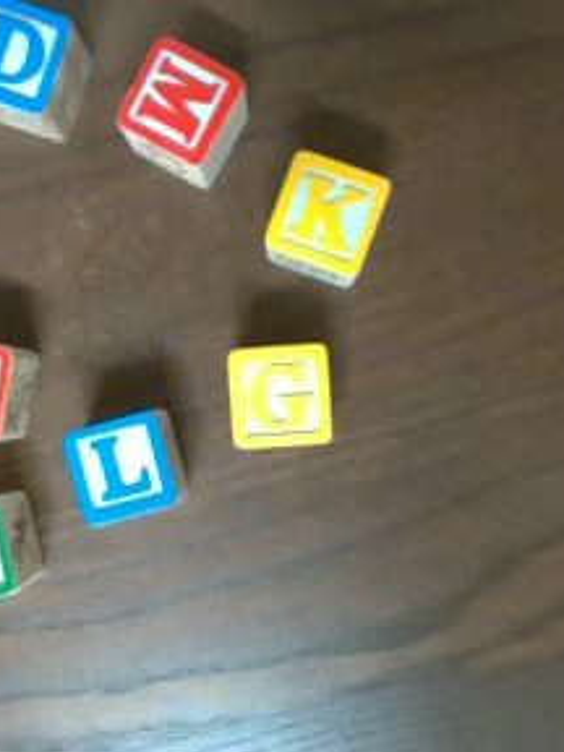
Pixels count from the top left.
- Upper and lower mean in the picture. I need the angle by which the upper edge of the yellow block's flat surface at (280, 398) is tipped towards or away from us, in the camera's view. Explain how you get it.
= Normal (right, down, forward): (-0.03, -0.01, -1.00)
Result: towards by 1°
